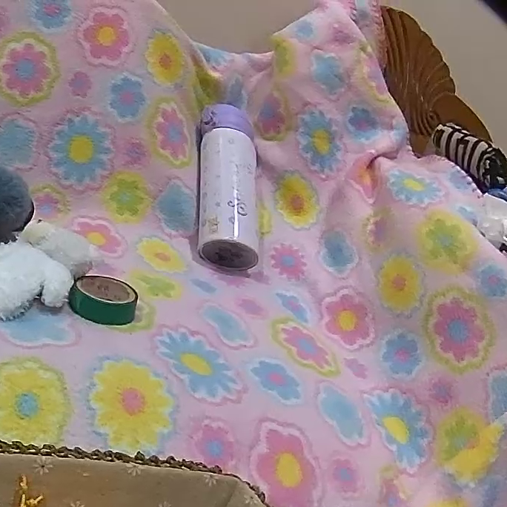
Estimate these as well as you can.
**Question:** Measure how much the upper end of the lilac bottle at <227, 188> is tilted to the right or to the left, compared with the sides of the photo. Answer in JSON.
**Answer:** {"direction": "left", "degrees": 1}

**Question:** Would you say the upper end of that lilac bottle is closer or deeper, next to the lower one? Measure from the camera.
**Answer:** deeper

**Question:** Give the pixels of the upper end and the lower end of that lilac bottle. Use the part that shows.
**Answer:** <222, 104> and <226, 273>

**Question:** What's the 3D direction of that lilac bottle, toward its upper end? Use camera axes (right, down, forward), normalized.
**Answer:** [0.05, -0.88, 0.46]

